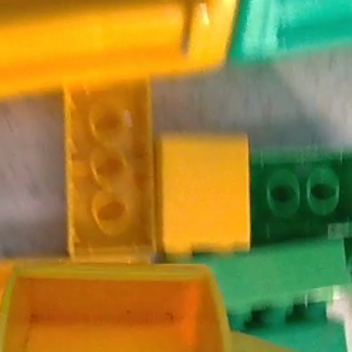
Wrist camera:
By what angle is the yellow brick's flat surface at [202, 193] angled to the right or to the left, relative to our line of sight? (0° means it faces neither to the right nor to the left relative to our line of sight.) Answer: 18° to the right
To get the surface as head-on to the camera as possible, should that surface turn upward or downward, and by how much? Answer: turn it 1° downward
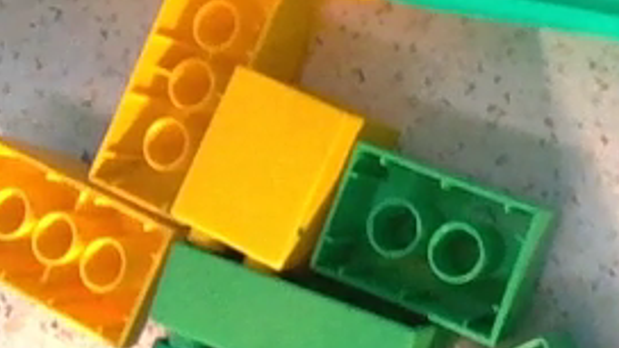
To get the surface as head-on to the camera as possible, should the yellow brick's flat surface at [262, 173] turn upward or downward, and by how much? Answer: turn it 6° downward
